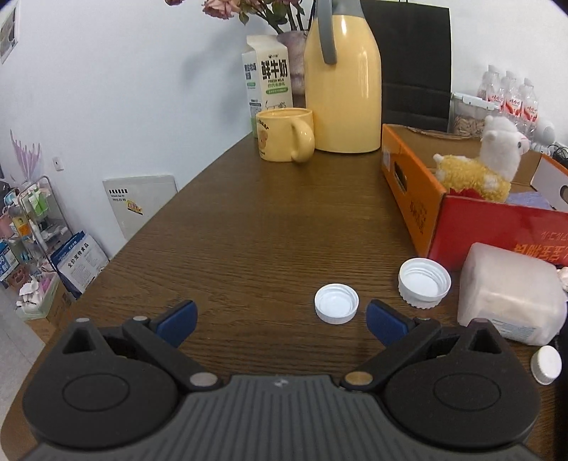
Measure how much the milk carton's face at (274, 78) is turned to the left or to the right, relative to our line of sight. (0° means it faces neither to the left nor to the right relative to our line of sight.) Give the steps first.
Normal (right, down, forward): x=0.50, y=0.44, z=-0.75
Result: Right by 28 degrees.
